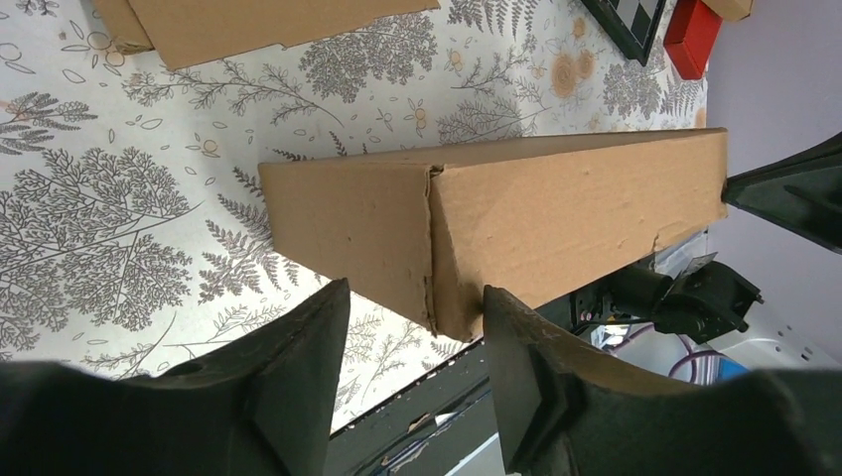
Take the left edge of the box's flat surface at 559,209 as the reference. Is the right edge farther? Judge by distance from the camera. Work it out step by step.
Normal (right, down, forward): (0.60, 0.09, -0.80)
Result: Yes.
